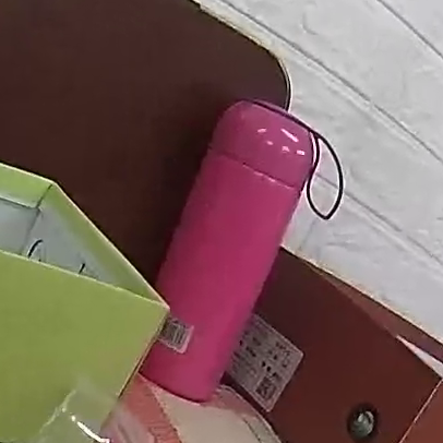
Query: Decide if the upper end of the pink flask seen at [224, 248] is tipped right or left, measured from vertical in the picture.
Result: Right.
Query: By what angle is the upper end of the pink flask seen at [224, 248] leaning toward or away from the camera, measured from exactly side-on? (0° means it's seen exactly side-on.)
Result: Toward the camera by 4 degrees.
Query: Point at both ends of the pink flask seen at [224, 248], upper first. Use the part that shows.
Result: [271, 105] and [171, 391]
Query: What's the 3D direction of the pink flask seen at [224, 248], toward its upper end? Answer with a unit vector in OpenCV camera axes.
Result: (0.35, -0.93, -0.04)
